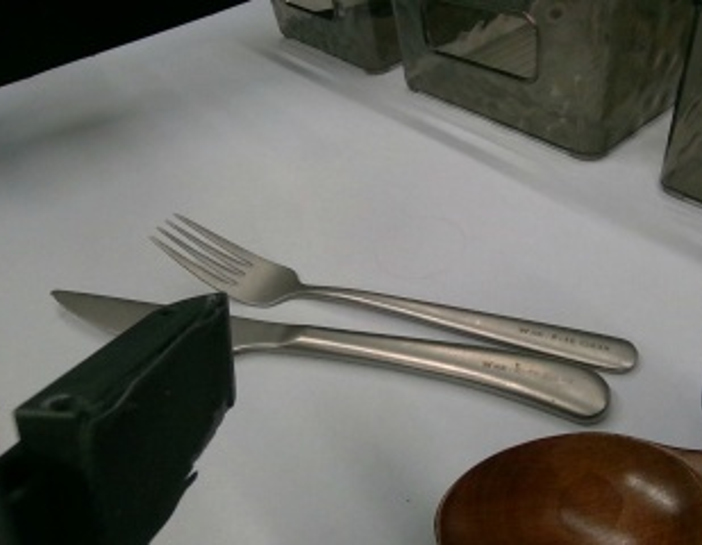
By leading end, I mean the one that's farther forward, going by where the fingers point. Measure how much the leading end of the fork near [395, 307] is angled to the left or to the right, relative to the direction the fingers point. 65° left
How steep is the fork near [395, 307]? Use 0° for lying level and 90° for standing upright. 1°
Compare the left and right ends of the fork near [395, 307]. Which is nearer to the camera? right
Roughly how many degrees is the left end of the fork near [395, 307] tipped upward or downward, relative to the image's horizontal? 12° up
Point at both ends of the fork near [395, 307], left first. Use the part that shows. [146, 255] and [637, 357]
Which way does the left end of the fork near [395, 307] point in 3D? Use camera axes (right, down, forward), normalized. [-0.85, -0.16, 0.50]
